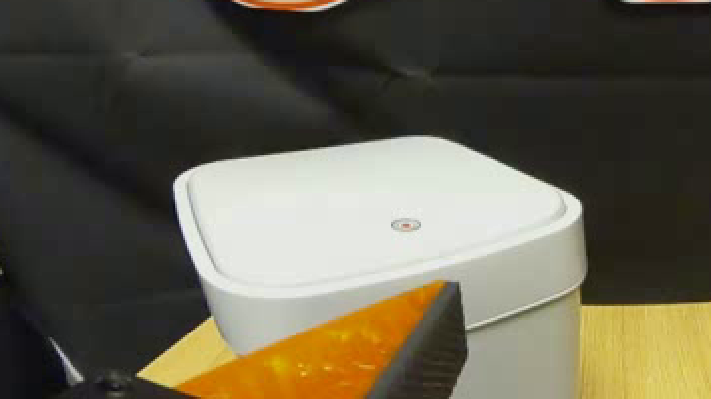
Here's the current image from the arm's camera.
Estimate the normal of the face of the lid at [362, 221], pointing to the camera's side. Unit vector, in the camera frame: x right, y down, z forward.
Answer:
[-0.09, -0.92, -0.38]
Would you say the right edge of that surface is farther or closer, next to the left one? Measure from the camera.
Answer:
Closer.
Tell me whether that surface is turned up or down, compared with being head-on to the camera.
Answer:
Up.
